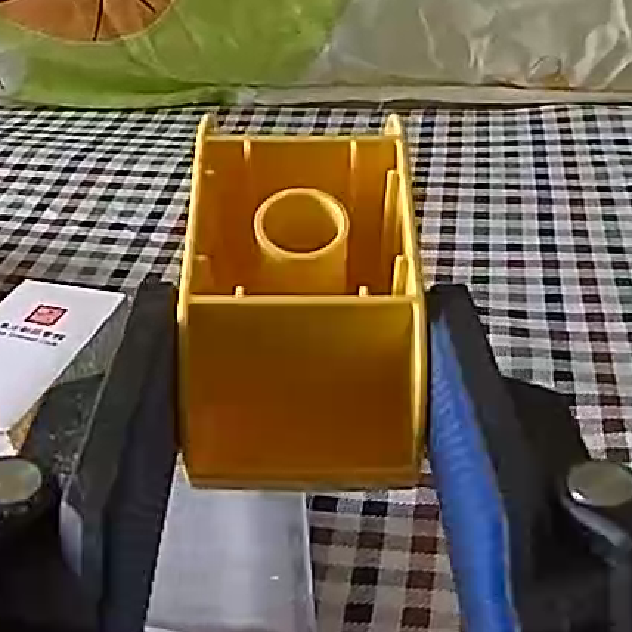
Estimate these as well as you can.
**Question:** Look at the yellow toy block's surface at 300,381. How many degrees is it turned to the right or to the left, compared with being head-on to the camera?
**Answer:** Right by 3°.

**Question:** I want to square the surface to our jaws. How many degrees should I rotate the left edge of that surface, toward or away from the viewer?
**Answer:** Turn it away from the viewer by 3°.

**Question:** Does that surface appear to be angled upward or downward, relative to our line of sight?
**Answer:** Down.

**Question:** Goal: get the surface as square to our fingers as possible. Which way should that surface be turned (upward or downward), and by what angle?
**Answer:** Turn it down by 5°.

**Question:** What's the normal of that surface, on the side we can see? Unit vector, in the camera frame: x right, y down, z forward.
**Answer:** [0.07, 0.42, -0.90]

